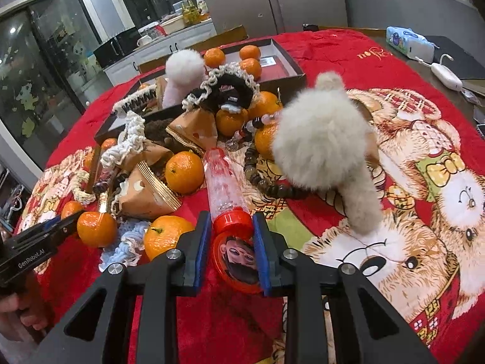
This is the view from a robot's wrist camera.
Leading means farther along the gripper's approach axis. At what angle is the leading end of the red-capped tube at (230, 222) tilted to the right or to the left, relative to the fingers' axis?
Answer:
9 degrees left.
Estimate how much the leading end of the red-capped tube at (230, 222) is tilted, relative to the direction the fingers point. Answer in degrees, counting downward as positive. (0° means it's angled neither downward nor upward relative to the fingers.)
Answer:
-18
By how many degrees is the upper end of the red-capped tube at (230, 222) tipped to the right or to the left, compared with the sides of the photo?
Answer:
11 degrees left.
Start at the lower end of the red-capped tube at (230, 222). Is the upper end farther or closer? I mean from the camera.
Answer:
Farther.
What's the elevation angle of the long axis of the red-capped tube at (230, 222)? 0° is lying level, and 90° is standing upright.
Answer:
13 degrees.
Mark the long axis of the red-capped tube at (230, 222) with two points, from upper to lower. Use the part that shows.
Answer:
(215, 148) and (245, 295)
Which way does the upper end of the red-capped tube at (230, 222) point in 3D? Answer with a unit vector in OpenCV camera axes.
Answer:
[-0.20, -0.60, 0.78]
